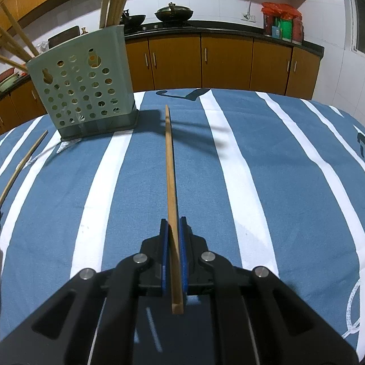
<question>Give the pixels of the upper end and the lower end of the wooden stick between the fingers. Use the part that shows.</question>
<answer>167,105 and 178,314</answer>
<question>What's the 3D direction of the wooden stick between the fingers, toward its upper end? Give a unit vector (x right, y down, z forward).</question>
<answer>x=-0.08, y=-0.75, z=0.66</answer>
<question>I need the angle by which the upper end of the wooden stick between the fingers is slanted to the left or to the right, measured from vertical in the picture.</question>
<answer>3 deg to the left</answer>
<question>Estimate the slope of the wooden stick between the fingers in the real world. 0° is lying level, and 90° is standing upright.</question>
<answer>2 deg</answer>
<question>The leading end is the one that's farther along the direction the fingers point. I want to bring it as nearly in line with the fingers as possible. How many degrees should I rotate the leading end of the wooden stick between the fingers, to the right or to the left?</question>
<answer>turn it 3 deg to the right</answer>
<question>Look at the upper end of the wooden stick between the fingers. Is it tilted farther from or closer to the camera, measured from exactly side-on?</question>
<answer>farther from the camera</answer>
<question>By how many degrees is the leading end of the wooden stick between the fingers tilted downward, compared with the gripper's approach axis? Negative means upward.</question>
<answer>-34</answer>
